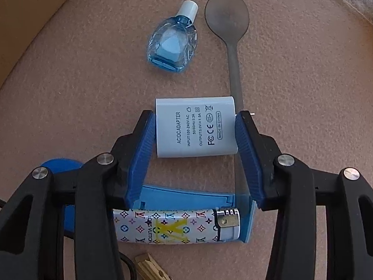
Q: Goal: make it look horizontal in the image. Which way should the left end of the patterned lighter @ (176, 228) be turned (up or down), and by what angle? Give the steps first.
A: Ends: left (112, 224); right (240, 223)
Result: turn it 1° up
